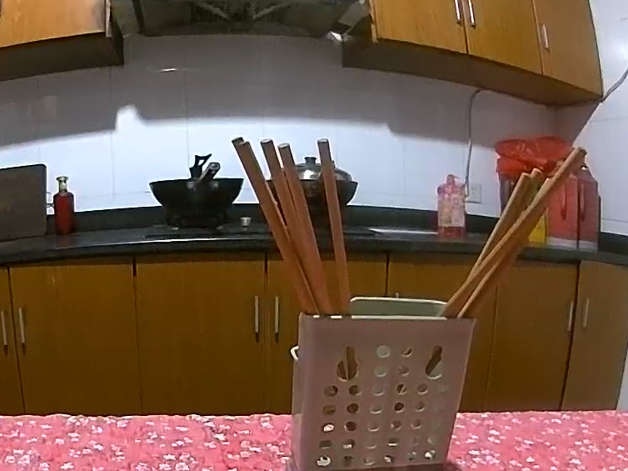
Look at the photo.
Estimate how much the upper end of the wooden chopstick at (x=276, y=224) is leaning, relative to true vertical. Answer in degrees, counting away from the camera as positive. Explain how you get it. Ends: upper (x=239, y=137); lower (x=311, y=313)
Axis, lower to upper (right, down, forward): (-0.33, -0.92, -0.22)
Up: (0.03, -1.00, -0.04)
Result: -10
